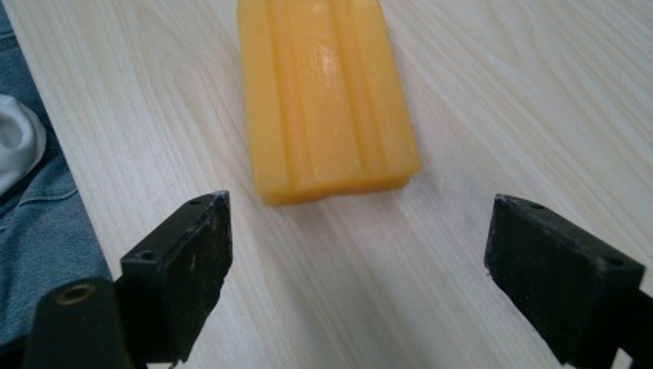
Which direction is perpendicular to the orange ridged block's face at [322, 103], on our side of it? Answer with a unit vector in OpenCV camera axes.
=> [0.02, -0.27, -0.96]
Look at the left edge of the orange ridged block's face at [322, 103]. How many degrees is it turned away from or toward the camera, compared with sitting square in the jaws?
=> 1° toward
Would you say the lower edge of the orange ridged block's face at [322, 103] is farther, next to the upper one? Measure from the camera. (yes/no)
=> No
